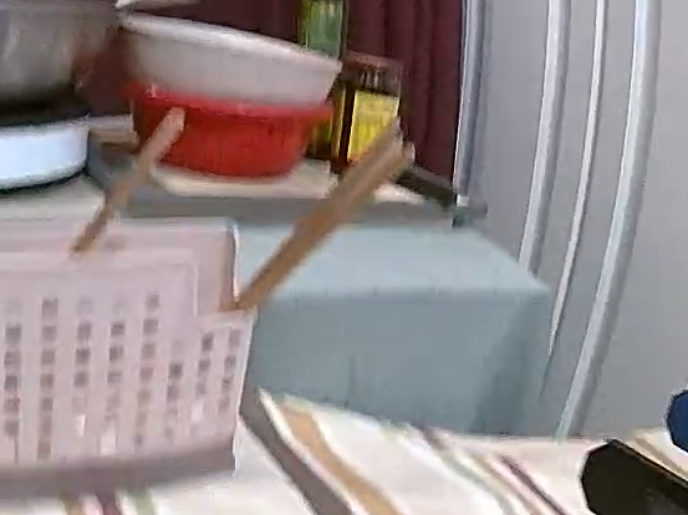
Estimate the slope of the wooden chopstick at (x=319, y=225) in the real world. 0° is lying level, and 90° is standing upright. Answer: 54°
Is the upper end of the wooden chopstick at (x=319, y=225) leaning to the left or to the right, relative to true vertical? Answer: right
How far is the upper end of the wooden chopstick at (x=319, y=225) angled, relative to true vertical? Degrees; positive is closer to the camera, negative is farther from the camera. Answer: 6
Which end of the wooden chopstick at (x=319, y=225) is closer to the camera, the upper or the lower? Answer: upper
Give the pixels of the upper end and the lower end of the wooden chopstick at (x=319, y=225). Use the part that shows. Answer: (x=404, y=136) and (x=231, y=313)
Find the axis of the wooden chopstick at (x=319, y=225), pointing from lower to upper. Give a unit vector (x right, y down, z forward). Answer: (0.70, -0.66, -0.27)
